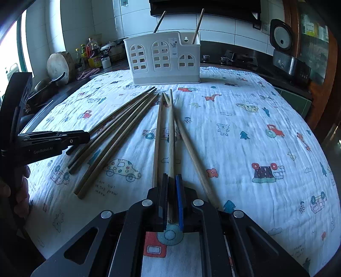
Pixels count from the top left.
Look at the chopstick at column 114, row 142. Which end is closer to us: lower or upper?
Lower

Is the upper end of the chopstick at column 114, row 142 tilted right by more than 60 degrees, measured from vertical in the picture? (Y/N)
N

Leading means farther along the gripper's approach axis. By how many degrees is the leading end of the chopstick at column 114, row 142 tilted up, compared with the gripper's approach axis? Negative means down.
34

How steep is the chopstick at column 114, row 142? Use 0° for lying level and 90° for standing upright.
1 degree

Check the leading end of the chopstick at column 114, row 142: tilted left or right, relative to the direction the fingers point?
Right

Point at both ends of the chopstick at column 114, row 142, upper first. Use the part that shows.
column 157, row 92 and column 77, row 197

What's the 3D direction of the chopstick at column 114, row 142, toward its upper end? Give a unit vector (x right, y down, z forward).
[0.32, -0.68, 0.66]

